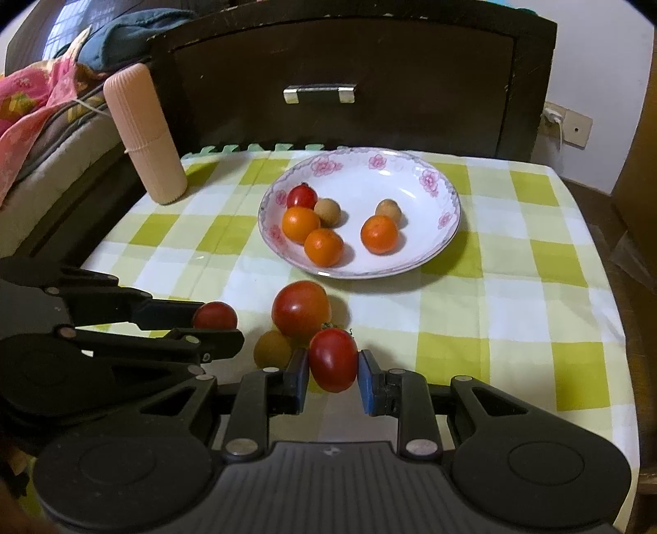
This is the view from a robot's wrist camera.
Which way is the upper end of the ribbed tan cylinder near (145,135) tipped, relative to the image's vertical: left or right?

left

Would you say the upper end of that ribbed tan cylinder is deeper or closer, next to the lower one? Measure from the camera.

closer

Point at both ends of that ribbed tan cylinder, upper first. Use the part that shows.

(120,70) and (175,200)

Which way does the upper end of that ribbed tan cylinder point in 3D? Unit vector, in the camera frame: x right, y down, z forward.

[-0.08, -0.62, -0.78]

